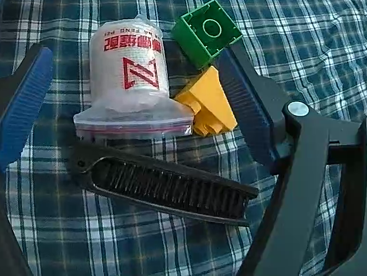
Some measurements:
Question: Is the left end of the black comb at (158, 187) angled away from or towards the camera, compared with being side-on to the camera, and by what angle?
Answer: towards by 19°

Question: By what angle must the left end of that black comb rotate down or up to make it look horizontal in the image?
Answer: turn it down by 15°

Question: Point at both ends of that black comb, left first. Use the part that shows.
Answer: (65, 154) and (255, 205)

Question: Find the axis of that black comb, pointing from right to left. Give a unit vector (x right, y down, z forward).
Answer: x=-0.90, y=-0.31, z=-0.31

